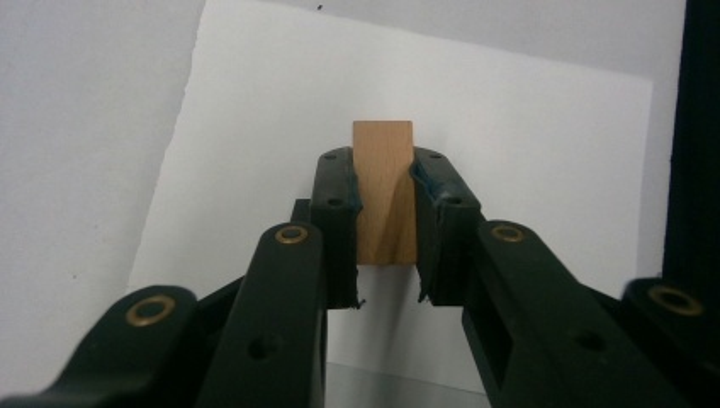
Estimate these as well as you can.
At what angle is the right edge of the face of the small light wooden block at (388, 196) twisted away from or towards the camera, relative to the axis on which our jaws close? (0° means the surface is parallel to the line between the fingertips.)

away from the camera by 1 degree

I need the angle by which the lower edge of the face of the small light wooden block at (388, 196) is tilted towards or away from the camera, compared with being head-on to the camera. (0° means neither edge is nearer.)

towards the camera by 3 degrees

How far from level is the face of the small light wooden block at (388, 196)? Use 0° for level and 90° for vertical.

7 degrees

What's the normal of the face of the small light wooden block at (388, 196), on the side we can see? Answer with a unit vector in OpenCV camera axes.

[0.01, -0.03, -1.00]

